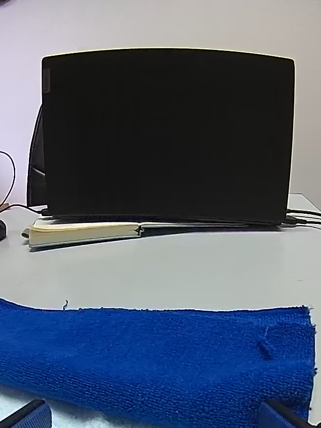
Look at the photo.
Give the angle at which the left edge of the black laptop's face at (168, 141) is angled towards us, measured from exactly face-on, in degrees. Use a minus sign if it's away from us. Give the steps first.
Normal (right, down, forward): (-0.05, 0.24, -0.97)
Result: -2
